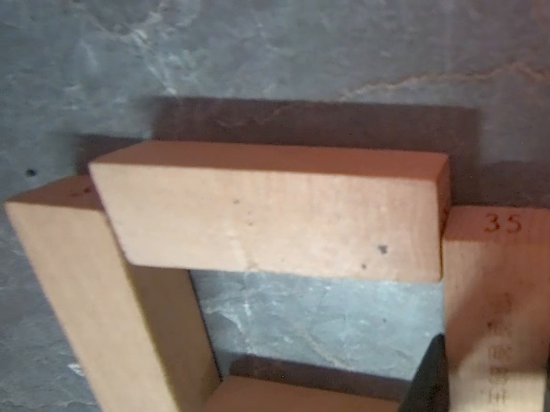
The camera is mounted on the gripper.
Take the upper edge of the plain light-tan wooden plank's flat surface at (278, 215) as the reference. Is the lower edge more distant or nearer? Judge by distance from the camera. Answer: More distant
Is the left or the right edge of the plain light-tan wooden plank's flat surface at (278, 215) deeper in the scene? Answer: The left edge
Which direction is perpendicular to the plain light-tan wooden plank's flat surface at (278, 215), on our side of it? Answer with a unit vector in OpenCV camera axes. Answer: x=-0.54, y=0.46, z=-0.71
